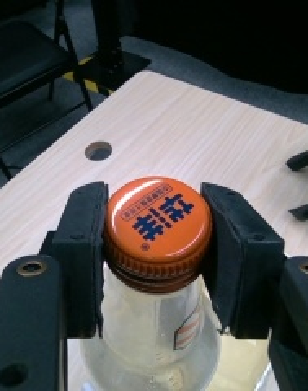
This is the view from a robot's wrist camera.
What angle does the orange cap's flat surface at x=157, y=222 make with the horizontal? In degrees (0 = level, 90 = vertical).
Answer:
7 degrees
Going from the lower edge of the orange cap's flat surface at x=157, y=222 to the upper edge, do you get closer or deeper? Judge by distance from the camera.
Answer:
deeper
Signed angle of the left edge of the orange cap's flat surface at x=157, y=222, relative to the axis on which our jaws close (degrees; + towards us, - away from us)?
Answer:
-1
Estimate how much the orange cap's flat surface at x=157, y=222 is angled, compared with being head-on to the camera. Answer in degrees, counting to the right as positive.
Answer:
3
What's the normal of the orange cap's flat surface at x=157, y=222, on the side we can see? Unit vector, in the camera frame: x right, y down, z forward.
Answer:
x=0.04, y=-0.67, z=-0.74
